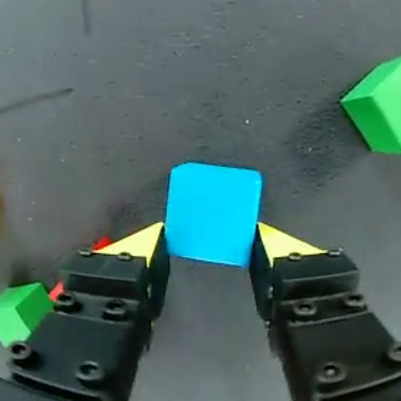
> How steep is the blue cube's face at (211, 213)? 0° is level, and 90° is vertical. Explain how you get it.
Normal (right, down, forward): (-0.08, 0.14, -0.99)
Up: (-0.04, 0.24, -0.97)
Result: 6°
